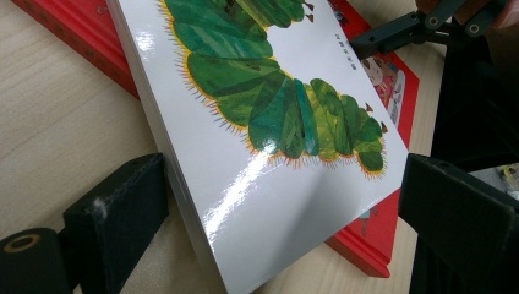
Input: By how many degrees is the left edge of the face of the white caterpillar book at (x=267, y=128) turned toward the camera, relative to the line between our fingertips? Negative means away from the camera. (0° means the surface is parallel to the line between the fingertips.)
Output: 29
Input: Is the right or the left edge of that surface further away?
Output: right
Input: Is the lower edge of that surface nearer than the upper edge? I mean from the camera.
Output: yes
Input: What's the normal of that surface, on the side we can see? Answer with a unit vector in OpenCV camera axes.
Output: (0.48, -0.31, -0.82)
